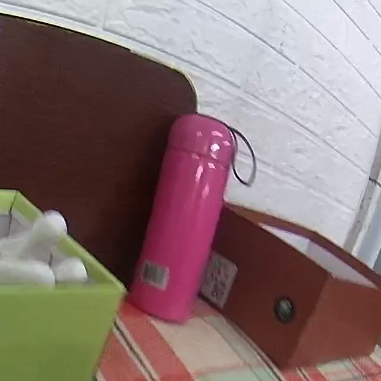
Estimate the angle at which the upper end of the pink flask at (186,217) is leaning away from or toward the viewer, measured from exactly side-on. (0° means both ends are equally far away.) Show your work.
Ends: upper (206,116); lower (159,317)
Axis, lower to upper (right, down, forward): [0.26, -0.96, 0.07]
Result: 1 degree away
